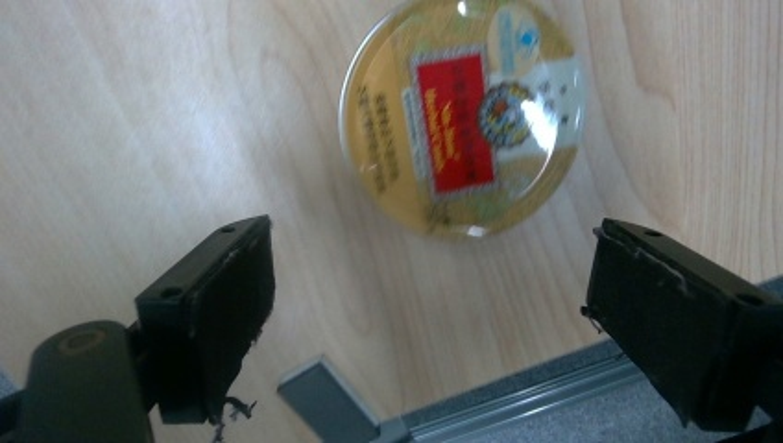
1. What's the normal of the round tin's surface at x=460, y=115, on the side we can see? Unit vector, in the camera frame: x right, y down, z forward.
(0.13, 0.31, -0.94)
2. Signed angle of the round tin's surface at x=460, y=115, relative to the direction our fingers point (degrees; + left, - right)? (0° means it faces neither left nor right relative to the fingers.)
-7
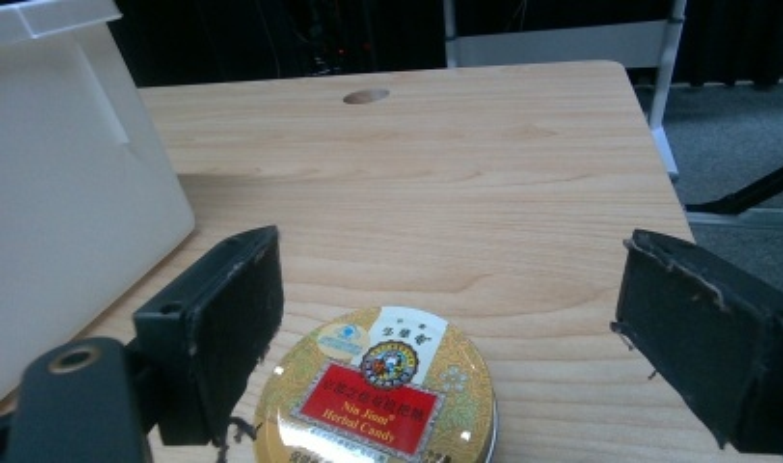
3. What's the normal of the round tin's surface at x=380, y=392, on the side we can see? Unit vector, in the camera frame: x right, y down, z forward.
(-0.15, -0.80, -0.58)
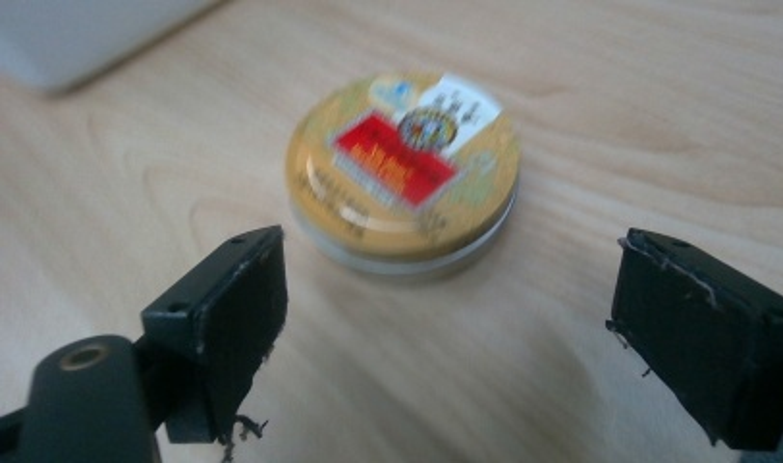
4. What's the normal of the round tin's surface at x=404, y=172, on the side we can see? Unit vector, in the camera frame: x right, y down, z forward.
(-0.10, -0.52, -0.85)
